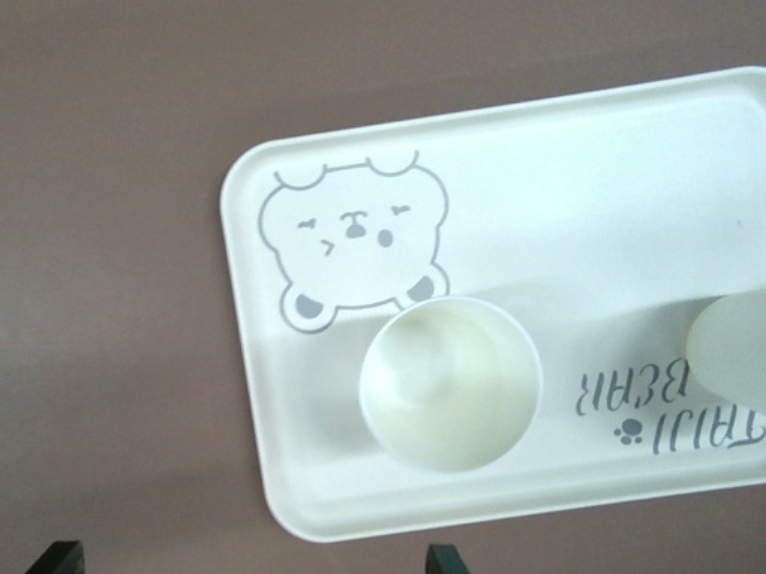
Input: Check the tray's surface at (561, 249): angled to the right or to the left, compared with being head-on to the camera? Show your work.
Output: Normal (right, down, forward): [0.14, -0.01, -0.99]
Result: to the right
